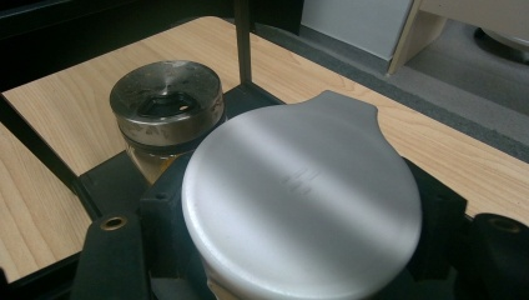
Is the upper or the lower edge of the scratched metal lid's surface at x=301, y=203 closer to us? Lower
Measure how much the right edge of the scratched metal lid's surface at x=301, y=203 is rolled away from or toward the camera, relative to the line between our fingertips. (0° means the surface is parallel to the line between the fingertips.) 2° away
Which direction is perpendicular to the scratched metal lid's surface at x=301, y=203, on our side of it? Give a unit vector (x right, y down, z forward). (0.04, -0.65, -0.76)
